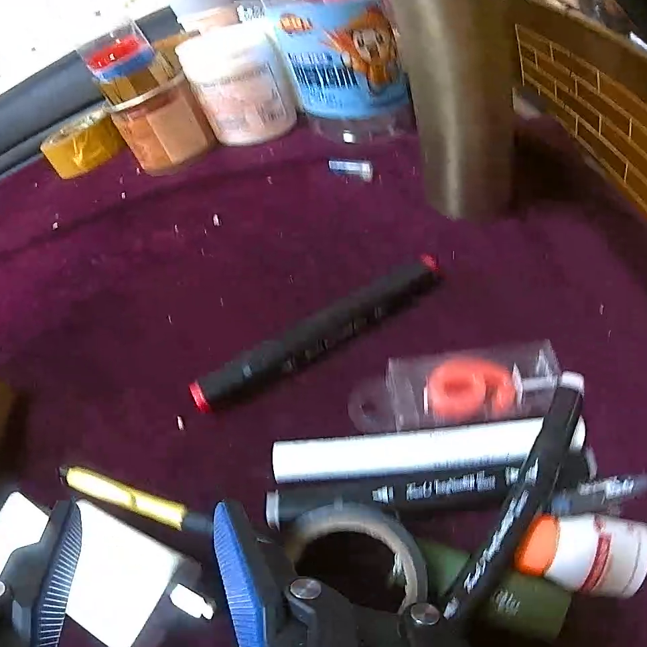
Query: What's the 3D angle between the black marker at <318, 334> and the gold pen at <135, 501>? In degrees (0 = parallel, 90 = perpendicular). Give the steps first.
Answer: Ends: right <437, 262>; left <195, 405>
Axis, left to right (right, down, forward): x=0.82, y=-0.48, z=0.31
Other ends: right <213, 529>; left <59, 471>
Other axis, left to right: x=0.98, y=0.12, z=-0.17
Result: 46 deg
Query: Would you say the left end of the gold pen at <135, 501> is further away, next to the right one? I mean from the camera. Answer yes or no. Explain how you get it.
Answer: Ends: left <59, 471>; right <213, 529>
Axis, right to left (right, down, forward): x=-0.98, y=-0.12, z=0.17
Result: yes
